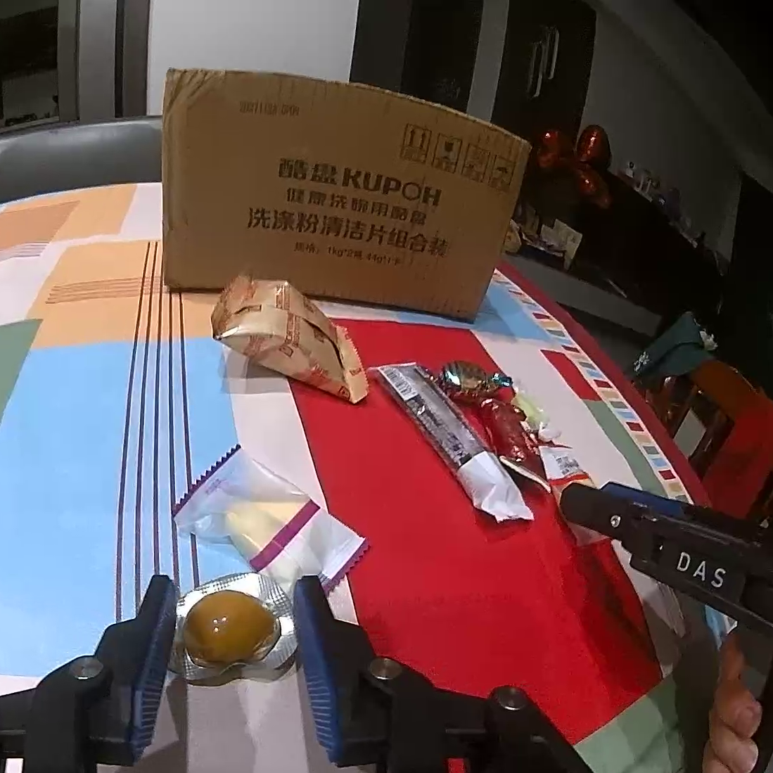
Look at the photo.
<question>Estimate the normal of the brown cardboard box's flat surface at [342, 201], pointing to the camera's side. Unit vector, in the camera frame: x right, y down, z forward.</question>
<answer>x=0.25, y=0.64, z=-0.73</answer>
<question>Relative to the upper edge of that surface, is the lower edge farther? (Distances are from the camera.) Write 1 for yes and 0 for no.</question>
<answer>1</answer>
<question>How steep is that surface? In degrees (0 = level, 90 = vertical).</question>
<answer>89 deg</answer>
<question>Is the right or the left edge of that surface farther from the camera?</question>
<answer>right</answer>
